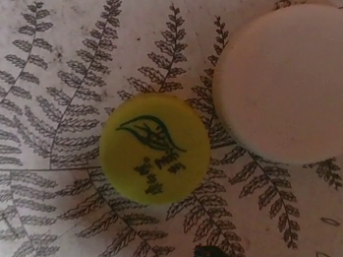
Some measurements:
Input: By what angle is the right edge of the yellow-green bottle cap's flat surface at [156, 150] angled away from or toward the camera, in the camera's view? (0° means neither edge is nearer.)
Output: away from the camera by 1°
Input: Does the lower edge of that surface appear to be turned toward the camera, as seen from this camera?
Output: no
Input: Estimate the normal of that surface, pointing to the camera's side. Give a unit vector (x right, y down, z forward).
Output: [0.05, 0.13, -0.99]
